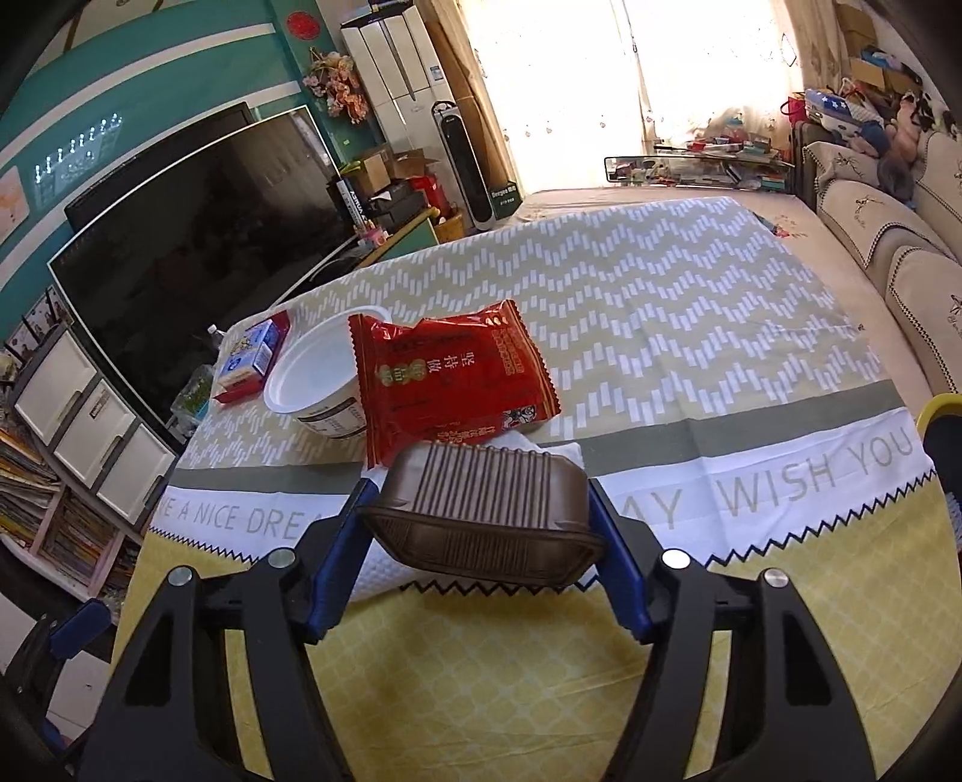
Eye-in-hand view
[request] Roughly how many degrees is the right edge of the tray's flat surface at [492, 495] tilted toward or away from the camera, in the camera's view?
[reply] 2° away.
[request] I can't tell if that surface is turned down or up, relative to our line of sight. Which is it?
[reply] Up.
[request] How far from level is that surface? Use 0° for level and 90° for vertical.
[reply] 18°.
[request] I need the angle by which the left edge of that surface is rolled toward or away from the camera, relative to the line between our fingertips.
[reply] 0°.
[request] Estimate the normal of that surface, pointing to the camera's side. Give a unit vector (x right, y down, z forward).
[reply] [0.00, -0.76, -0.65]
